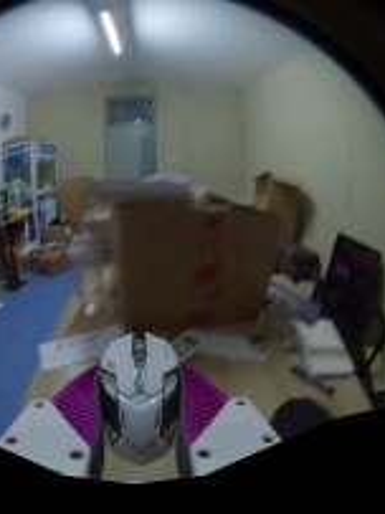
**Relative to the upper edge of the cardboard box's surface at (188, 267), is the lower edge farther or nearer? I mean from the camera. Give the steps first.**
Normal (right, down, forward): [0.33, 0.34, -0.88]
Result: farther

